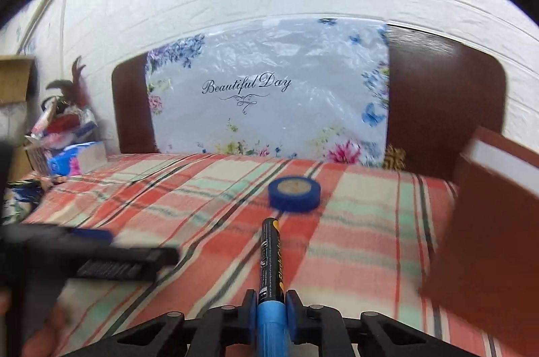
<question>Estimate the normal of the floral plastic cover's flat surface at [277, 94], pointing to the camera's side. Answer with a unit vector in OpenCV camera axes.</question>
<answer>x=-0.37, y=0.33, z=-0.87</answer>
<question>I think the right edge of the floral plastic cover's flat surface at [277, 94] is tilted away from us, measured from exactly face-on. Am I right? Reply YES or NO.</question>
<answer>NO</answer>
